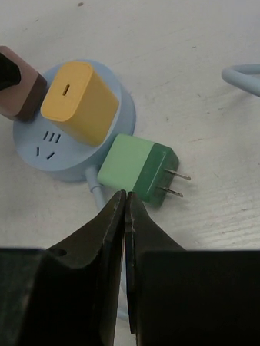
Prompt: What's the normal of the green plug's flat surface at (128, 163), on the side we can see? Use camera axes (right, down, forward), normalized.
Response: (-0.33, -0.31, -0.89)

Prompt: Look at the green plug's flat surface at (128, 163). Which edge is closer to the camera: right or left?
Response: Right.

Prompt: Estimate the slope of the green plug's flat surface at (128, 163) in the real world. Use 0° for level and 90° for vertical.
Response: 2°.

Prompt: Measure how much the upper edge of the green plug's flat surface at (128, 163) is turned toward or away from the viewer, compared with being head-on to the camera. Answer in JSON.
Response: {"direction": "away", "degrees": 21}

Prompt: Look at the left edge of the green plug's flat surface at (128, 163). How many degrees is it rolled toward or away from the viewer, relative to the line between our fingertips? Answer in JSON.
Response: {"direction": "away", "degrees": 18}

